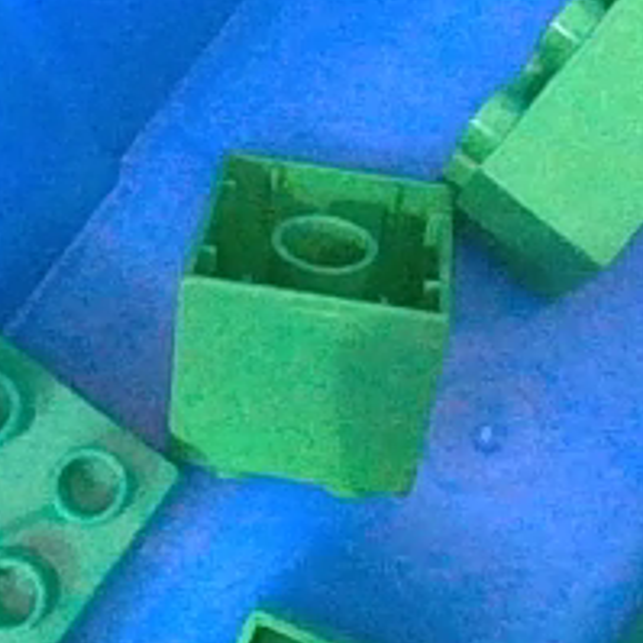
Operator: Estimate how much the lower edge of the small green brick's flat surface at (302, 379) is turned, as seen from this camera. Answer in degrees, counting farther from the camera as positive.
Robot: 26
